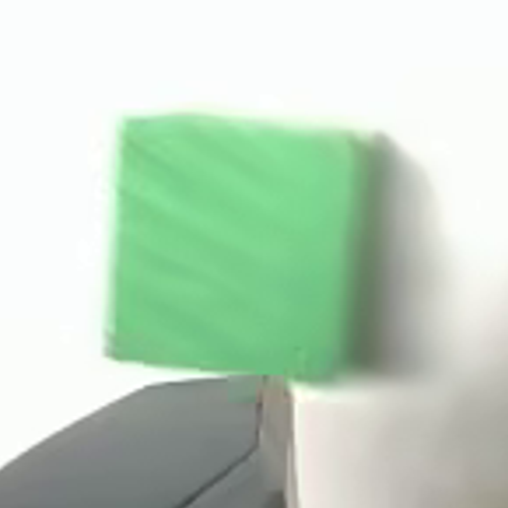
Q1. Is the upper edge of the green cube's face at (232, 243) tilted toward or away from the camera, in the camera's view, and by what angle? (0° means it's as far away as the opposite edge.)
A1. toward the camera by 7°

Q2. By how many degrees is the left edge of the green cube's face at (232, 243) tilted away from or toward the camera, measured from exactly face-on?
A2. away from the camera by 10°

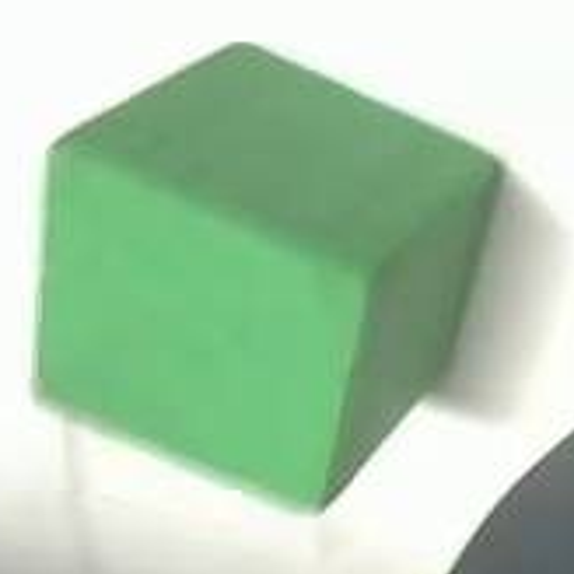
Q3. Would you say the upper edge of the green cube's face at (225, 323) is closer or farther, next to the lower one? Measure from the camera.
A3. closer

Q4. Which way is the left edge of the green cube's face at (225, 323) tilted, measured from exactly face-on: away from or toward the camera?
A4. away from the camera

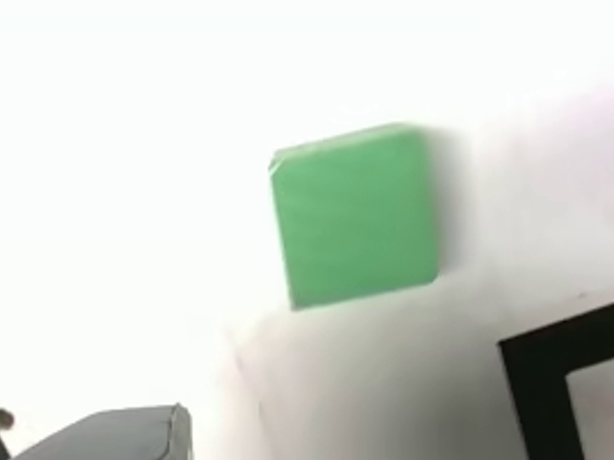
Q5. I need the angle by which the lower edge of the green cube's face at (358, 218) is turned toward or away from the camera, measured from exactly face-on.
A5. away from the camera by 9°

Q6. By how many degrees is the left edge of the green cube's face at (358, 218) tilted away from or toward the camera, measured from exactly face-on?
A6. toward the camera by 4°

